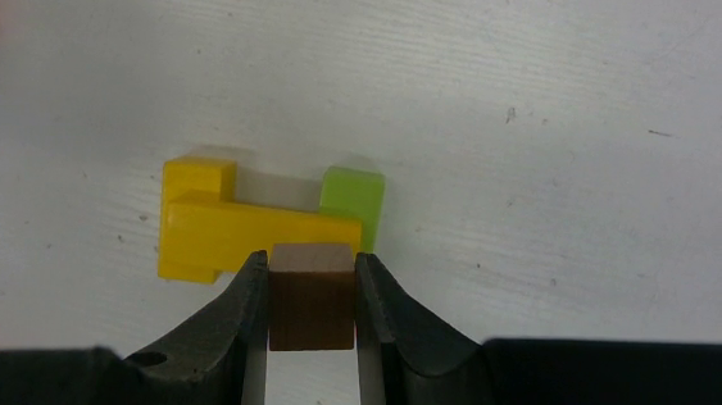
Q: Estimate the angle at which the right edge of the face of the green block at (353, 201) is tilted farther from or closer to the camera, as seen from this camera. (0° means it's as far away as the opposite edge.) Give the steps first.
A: Normal (right, down, forward): x=0.04, y=0.16, z=-0.99
Result: farther by 1°
